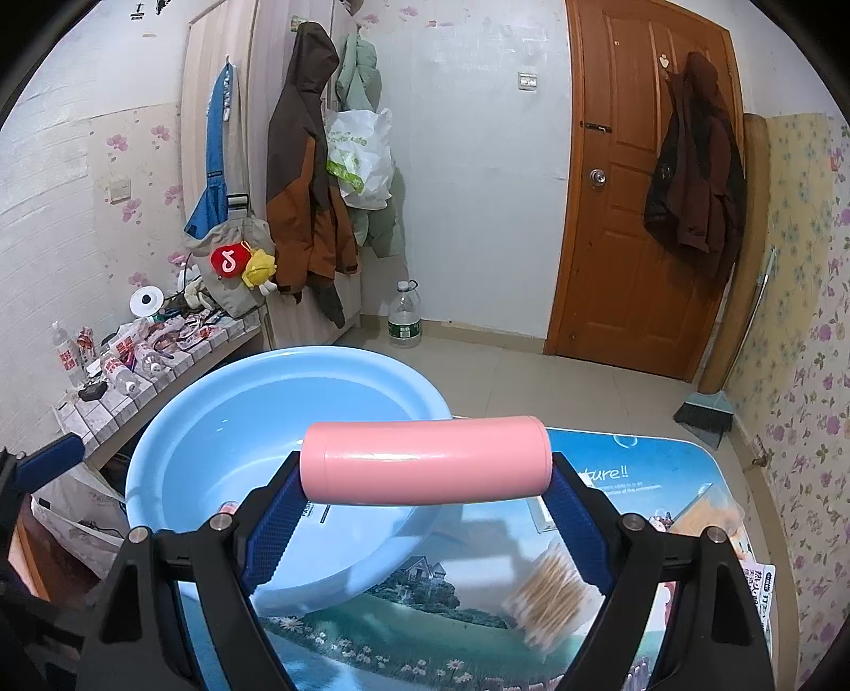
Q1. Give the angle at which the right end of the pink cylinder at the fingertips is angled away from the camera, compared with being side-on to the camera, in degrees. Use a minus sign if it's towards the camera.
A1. 0

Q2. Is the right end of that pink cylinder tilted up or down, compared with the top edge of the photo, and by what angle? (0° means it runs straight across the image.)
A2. Up by 1 degree.

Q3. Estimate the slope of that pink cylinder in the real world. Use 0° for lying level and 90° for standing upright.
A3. 2 degrees.

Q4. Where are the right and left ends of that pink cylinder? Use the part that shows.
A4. (551,456) and (299,462)

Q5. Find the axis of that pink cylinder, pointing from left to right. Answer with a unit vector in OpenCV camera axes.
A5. [1.00, -0.02, 0.01]

